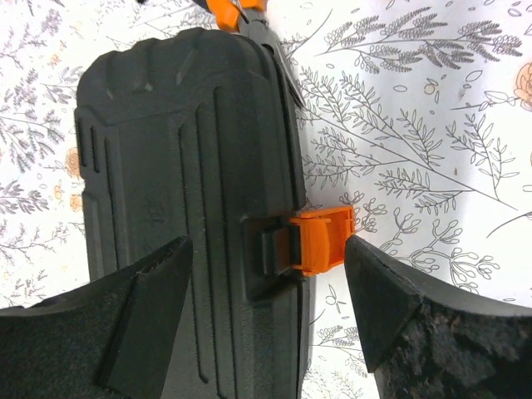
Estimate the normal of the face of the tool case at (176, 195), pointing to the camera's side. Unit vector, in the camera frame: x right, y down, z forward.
x=-0.39, y=0.08, z=-0.92
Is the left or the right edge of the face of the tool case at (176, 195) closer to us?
right
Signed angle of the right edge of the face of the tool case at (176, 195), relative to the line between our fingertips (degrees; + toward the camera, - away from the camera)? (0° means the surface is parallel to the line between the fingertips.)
22
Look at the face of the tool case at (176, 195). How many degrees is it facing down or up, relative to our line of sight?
down by 5 degrees
